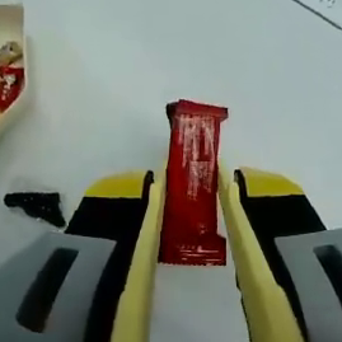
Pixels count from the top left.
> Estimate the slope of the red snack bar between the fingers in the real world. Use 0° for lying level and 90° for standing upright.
6 degrees
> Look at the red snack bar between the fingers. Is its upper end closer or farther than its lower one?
Farther
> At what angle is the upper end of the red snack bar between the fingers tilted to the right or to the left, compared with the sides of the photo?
4 degrees right
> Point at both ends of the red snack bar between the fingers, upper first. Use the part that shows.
(197, 101) and (186, 265)
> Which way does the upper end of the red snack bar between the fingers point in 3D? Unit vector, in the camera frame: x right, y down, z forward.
[0.10, -0.94, 0.32]
